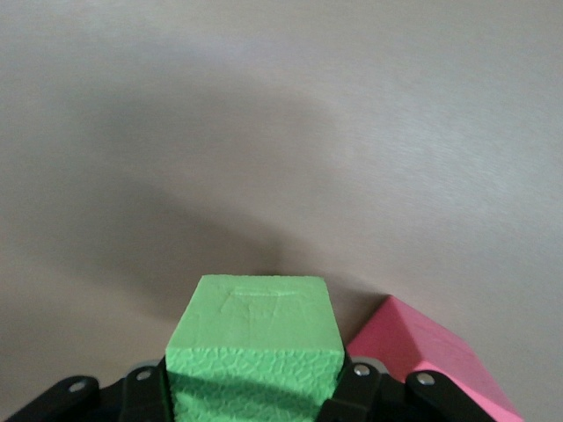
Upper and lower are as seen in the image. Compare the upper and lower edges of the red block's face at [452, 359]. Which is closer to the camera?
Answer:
lower
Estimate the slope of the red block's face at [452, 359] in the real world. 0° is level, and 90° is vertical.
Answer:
88 degrees
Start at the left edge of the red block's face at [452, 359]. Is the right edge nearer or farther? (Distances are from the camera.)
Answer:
farther
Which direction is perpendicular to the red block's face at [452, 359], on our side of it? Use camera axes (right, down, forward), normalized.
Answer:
x=0.55, y=-0.79, z=-0.27
